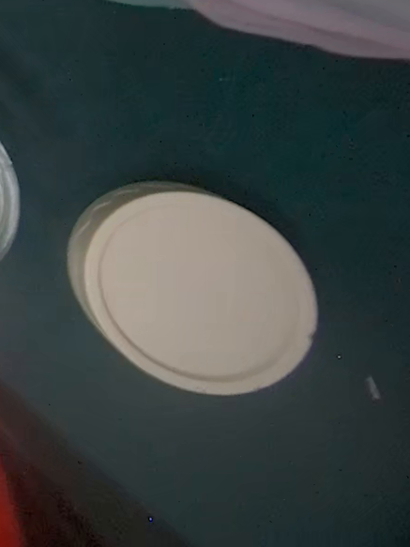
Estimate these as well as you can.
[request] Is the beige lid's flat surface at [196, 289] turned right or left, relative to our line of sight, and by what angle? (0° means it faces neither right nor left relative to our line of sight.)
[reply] 23 degrees right
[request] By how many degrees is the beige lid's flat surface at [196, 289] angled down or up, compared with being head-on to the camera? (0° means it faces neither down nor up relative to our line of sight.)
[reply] 15 degrees down
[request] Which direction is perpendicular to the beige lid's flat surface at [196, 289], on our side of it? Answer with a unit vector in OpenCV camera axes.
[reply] (0.38, 0.22, -0.90)
